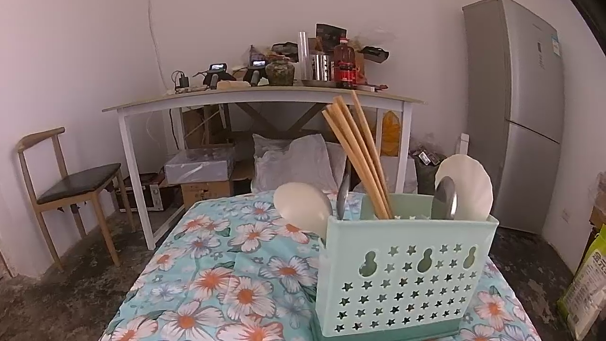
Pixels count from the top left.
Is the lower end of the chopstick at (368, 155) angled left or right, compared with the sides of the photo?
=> Right
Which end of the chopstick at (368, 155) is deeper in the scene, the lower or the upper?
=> Lower
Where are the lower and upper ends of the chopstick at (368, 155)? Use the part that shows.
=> (394, 217) and (337, 96)
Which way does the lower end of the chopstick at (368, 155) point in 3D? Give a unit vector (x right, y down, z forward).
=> (0.47, 0.87, 0.15)
